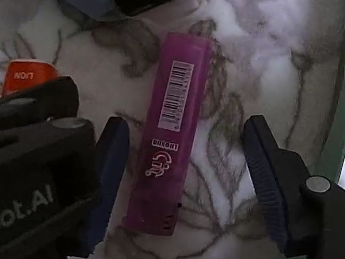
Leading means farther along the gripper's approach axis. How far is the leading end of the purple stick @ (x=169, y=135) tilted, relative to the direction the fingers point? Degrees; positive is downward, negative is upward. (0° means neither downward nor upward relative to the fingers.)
-59
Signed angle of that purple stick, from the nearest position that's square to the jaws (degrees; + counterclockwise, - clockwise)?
-12
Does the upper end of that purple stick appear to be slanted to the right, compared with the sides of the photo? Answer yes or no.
Yes
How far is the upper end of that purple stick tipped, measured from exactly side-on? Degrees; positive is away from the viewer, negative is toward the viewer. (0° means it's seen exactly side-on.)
-1
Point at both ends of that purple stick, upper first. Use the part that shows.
(x=188, y=33) and (x=150, y=235)
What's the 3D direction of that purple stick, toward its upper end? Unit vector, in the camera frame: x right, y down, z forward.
(0.18, -0.98, 0.01)
